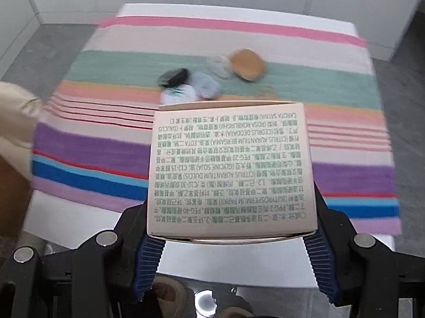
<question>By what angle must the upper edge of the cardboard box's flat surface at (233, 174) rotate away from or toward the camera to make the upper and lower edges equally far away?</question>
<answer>turn it toward the camera by 13°</answer>
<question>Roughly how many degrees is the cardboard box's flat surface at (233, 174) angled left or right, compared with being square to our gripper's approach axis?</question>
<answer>left by 6°</answer>
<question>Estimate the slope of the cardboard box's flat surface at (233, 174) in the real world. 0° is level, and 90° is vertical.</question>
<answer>11°</answer>
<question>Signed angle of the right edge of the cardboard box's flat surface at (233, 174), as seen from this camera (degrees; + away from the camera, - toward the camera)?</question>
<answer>-4</answer>
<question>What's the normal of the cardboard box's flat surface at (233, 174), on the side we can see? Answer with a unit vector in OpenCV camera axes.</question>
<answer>[-0.14, -0.28, -0.95]</answer>
